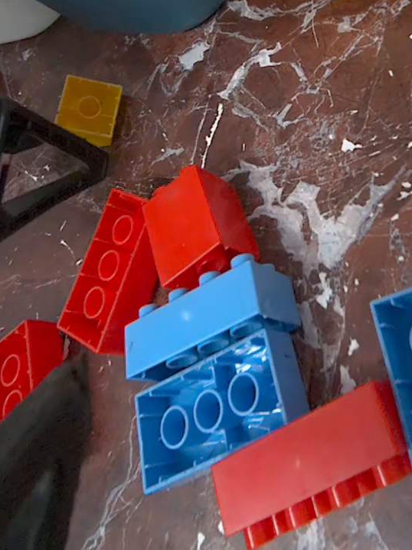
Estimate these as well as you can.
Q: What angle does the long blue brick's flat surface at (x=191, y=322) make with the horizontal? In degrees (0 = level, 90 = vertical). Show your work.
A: Normal (right, down, forward): (-0.61, -0.15, -0.78)
Up: (-0.61, -0.15, -0.78)
Result: 0°
